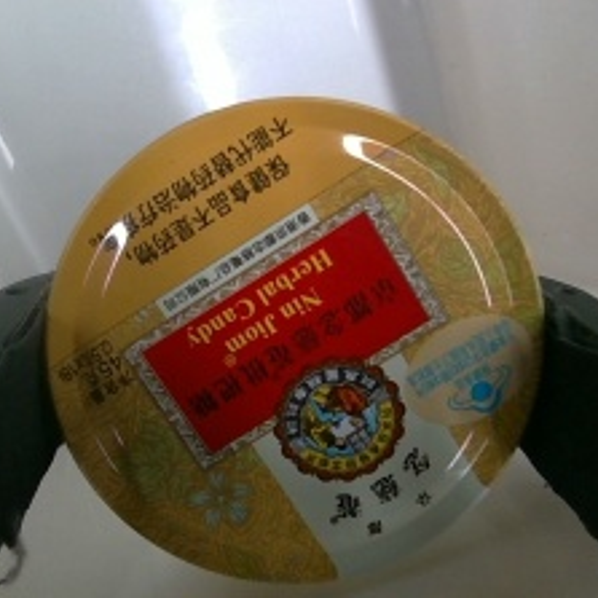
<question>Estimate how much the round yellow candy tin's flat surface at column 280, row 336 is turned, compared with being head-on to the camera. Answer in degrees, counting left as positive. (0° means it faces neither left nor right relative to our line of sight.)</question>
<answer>-6</answer>
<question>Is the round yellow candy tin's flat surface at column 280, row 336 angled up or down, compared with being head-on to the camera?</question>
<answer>down</answer>
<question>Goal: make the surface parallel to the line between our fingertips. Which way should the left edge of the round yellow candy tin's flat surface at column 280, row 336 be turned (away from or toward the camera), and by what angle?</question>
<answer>turn it away from the camera by 2°</answer>
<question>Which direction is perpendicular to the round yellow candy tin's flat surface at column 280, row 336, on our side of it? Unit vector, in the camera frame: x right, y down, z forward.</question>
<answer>x=0.14, y=0.22, z=-0.96</answer>
